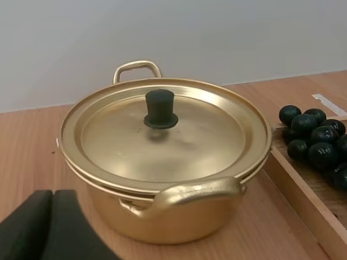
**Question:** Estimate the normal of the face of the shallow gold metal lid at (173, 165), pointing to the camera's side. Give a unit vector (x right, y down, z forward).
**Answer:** (0.03, -0.83, -0.55)

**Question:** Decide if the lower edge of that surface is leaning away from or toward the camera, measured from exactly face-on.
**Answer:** Toward.

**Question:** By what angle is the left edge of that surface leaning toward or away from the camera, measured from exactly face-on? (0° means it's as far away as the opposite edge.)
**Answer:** Toward by 4 degrees.

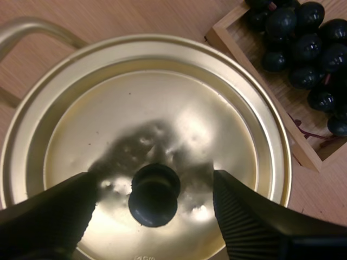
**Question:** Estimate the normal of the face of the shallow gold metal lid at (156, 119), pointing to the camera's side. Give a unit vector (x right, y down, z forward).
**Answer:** (0.07, 0.11, -0.99)

